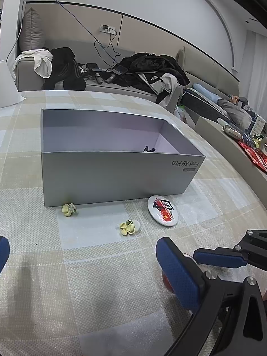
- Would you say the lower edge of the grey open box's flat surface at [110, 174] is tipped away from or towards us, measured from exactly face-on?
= away
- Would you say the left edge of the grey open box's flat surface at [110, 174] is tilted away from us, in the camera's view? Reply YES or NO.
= NO
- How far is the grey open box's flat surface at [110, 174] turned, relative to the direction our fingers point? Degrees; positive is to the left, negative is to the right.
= -14
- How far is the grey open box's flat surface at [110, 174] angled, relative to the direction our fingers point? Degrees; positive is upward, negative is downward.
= -32
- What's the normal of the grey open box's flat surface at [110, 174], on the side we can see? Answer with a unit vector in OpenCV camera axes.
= x=0.40, y=0.67, z=-0.62
